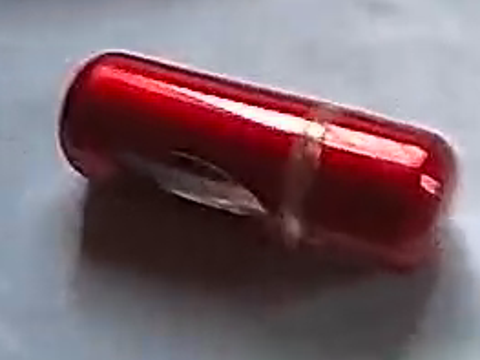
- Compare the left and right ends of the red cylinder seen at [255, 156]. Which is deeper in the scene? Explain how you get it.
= Ends: left [66, 94]; right [446, 213]
Axis, right to left (right, down, forward): [-0.90, -0.29, 0.32]
Result: The left end.
